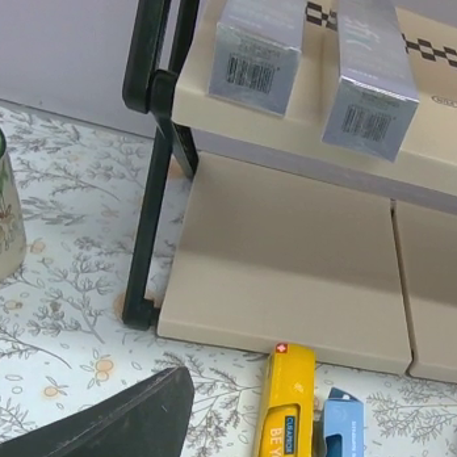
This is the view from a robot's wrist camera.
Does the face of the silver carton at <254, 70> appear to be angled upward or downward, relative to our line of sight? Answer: Downward.
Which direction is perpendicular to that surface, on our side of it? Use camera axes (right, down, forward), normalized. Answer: [-0.12, 0.69, -0.71]
